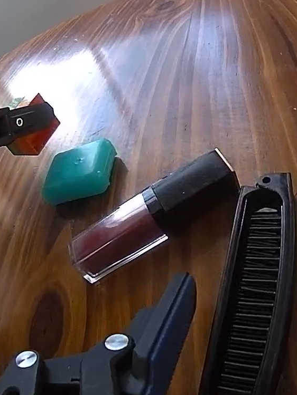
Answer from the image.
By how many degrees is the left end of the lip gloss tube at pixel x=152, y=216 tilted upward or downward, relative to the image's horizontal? down by 34°
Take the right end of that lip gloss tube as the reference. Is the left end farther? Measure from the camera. yes
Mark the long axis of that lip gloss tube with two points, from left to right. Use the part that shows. x=76, y=268 and x=231, y=166
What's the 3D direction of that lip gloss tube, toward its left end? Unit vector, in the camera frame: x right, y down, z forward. x=-0.83, y=0.54, z=0.15
